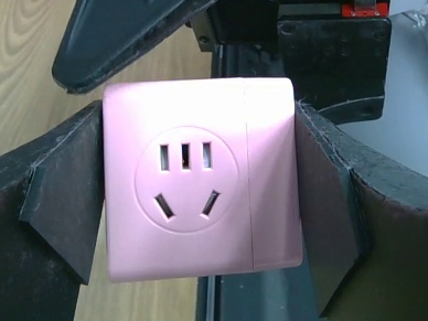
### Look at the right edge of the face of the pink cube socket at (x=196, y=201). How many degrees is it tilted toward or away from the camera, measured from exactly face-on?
2 degrees away from the camera

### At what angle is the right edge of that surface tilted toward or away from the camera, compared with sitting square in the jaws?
5 degrees away from the camera

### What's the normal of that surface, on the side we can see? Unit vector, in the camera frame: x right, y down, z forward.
x=0.07, y=0.06, z=-1.00

